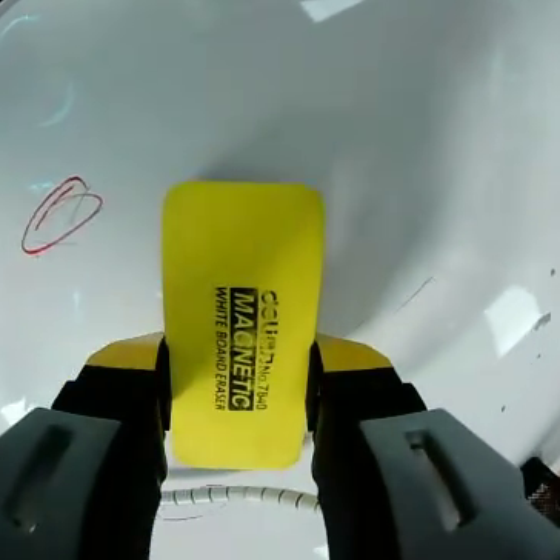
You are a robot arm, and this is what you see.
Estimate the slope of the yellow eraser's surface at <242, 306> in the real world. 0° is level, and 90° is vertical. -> 7 degrees
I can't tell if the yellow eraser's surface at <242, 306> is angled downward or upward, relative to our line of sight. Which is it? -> downward
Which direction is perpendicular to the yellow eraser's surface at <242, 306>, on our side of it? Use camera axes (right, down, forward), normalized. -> (0.14, 0.13, -0.98)
